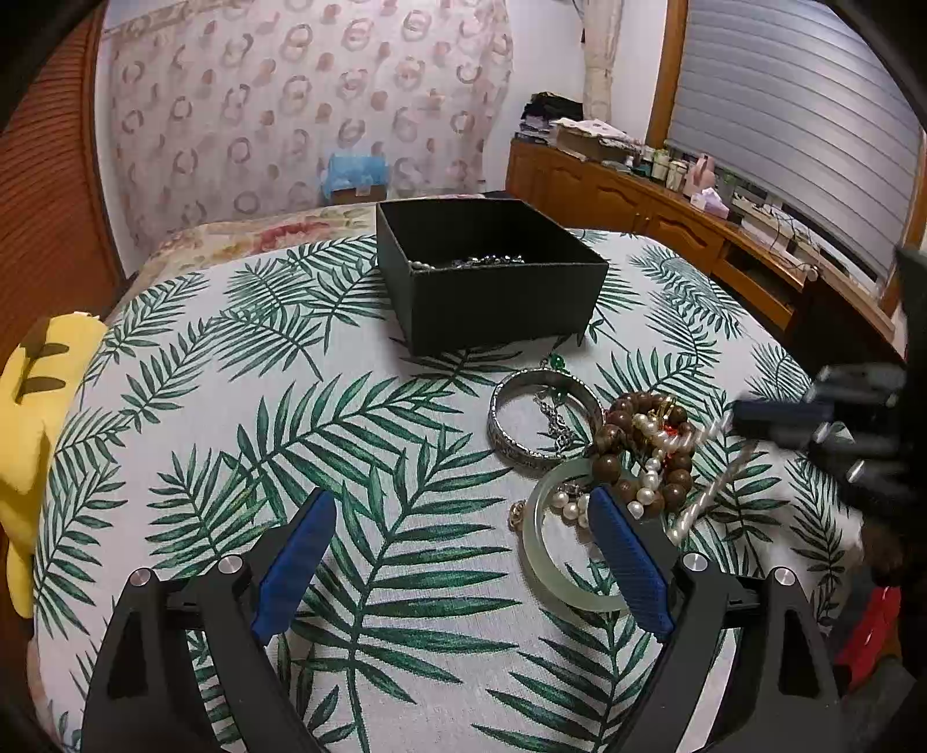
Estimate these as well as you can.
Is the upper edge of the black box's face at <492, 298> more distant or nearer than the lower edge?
nearer
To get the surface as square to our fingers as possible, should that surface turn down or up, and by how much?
turn it up by 35 degrees
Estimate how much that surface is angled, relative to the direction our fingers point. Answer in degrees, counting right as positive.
23
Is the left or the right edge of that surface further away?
right
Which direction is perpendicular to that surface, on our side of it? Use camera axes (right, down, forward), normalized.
x=0.33, y=0.70, z=-0.63
